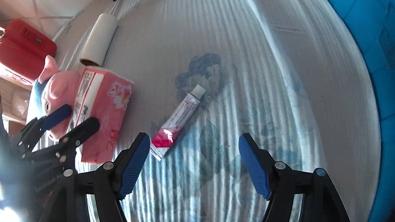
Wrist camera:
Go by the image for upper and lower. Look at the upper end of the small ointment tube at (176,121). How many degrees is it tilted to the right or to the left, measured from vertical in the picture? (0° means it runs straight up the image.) 36° right
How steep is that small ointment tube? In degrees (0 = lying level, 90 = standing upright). 1°
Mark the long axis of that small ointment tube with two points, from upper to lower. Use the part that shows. (201,86) and (151,155)
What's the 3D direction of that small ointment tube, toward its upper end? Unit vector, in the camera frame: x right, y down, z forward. (0.58, -0.81, -0.02)
